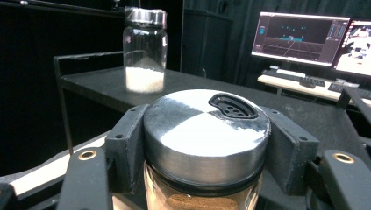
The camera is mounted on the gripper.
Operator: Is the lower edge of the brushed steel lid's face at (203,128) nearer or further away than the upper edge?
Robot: Nearer.
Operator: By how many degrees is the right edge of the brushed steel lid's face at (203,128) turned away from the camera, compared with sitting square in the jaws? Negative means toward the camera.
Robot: 0
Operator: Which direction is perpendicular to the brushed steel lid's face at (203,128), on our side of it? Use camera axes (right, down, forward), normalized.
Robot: (0.01, -0.85, -0.53)
